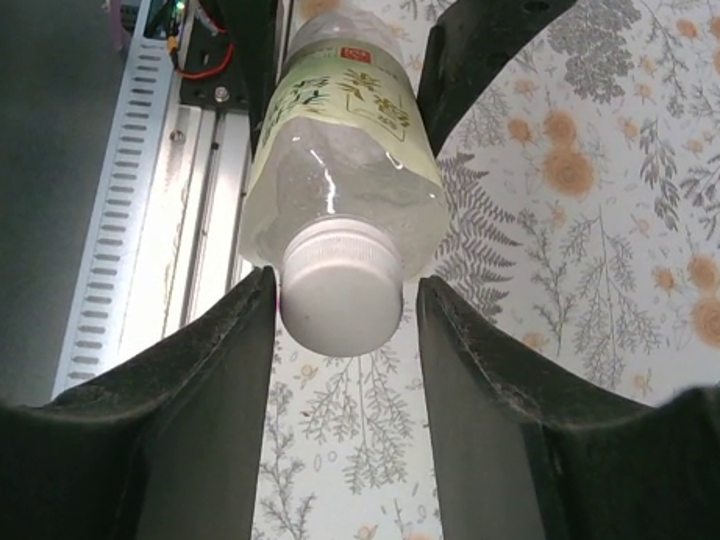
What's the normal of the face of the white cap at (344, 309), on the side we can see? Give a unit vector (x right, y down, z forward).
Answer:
x=0.02, y=0.54, z=-0.84
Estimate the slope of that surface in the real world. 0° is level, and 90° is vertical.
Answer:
46 degrees
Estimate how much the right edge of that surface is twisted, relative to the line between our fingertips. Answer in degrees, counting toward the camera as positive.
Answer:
-1
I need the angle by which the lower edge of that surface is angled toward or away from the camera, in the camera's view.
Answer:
away by 36 degrees
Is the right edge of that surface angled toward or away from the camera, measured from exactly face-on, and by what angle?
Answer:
0 degrees
